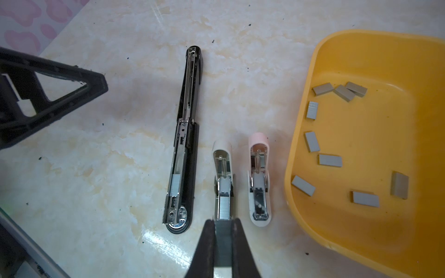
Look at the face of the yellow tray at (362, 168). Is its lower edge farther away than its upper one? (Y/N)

N

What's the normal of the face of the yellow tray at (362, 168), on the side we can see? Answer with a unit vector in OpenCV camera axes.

(-0.14, -0.34, -0.93)

